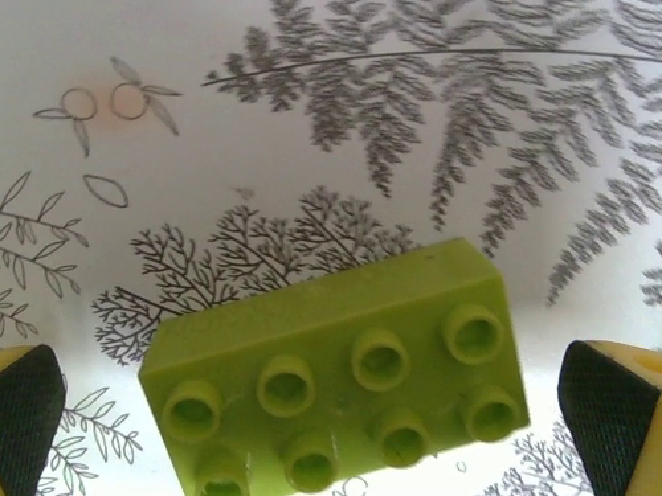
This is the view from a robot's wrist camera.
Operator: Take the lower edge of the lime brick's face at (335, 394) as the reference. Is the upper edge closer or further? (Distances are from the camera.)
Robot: closer
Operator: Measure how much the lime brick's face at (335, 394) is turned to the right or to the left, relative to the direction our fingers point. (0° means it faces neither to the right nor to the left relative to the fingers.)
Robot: 2° right
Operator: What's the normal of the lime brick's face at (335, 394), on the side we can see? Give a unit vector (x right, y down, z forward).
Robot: [0.09, 0.32, -0.94]
